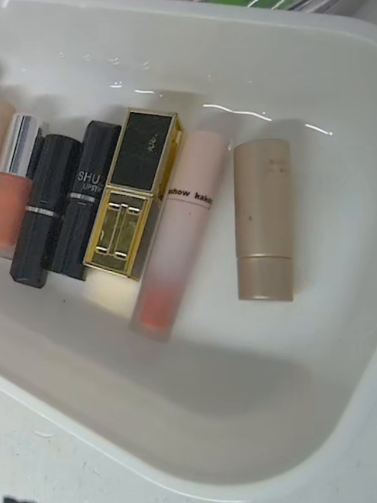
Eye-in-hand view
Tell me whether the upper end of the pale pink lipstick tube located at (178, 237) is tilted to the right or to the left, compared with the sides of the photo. to the right
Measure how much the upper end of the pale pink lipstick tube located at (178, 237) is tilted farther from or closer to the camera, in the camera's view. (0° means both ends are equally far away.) 3° farther from the camera
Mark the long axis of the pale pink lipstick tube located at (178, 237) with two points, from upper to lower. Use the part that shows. (211, 132) and (148, 337)
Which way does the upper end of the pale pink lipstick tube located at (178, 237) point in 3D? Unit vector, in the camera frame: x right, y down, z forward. x=0.28, y=-0.96, z=0.03
